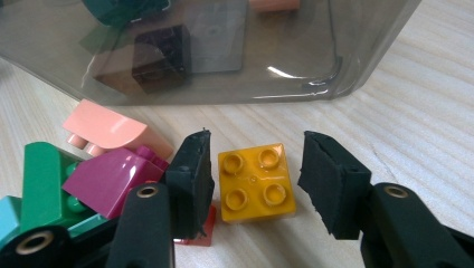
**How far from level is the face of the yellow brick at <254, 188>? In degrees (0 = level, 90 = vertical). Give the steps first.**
Normal (right, down, forward): (-0.08, -0.40, -0.91)
Up: (-0.17, -0.42, -0.89)
Result: 5°

